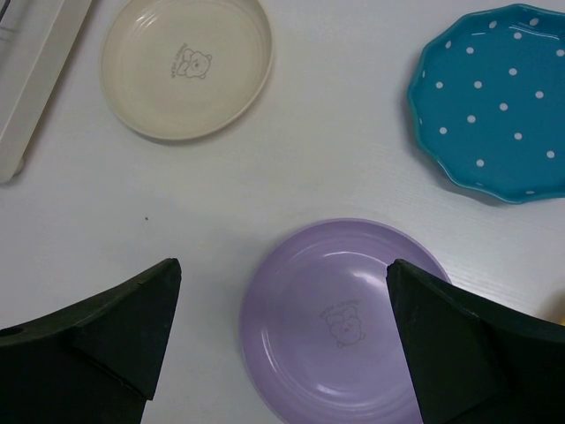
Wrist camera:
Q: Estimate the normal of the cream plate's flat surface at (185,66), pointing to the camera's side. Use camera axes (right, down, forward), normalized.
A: x=-0.14, y=-0.17, z=-0.98
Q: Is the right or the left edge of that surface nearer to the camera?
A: The right edge.
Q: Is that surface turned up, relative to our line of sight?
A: Yes.
